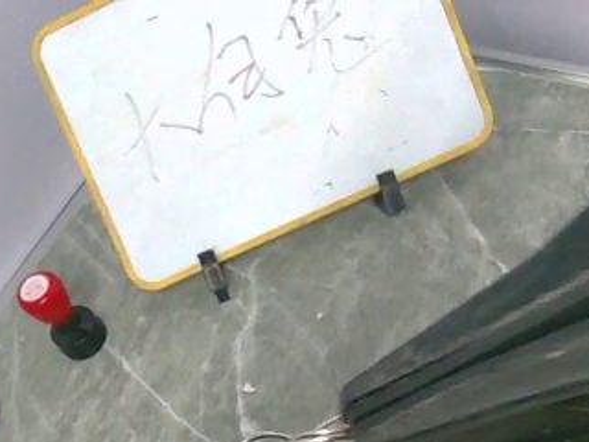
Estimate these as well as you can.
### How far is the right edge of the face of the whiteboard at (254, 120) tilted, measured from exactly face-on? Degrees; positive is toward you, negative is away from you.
4

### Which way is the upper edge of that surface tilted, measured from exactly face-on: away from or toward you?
Away from me

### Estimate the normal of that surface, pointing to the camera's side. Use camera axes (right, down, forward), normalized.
x=-0.02, y=-0.16, z=-0.99

